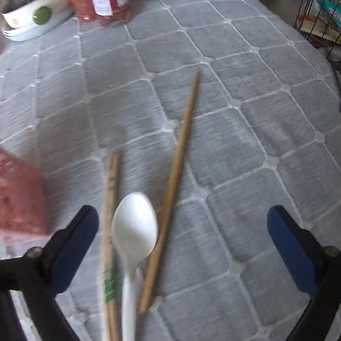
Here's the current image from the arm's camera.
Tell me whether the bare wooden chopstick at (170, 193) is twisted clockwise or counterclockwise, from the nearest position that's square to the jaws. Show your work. Ends: upper (198, 70); lower (143, 313)
Axis, lower to upper (right, down, forward): (0.22, -0.92, 0.32)
Fingers: (0.04, -0.36, 0.93)
Result: Clockwise
